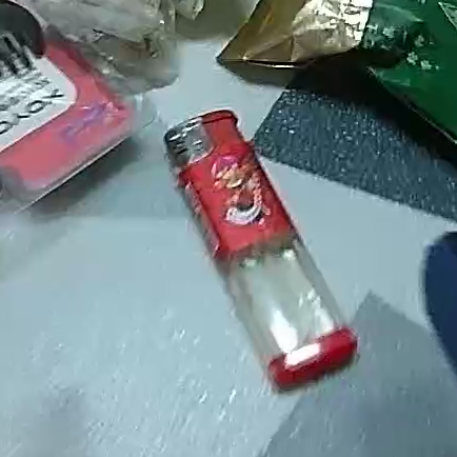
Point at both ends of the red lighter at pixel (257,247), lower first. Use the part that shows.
(316,380) and (199,114)

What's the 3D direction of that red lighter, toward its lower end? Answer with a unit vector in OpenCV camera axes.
[0.35, 0.84, -0.42]

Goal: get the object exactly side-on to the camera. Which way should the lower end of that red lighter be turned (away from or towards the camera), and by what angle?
Turn it 24° away from the camera.

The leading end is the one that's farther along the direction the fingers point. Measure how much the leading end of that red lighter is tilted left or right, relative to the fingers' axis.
23° left.

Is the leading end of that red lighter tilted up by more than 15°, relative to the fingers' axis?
Yes.

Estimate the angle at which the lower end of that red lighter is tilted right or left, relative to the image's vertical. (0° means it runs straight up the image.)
24° right.

